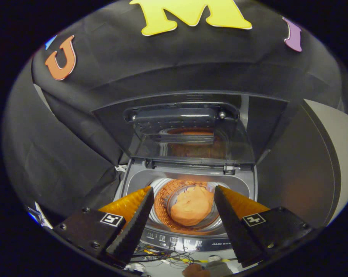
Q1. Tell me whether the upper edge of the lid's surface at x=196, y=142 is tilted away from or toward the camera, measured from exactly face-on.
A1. Toward the camera

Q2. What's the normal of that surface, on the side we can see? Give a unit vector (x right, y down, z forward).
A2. [-0.20, 0.74, -0.64]

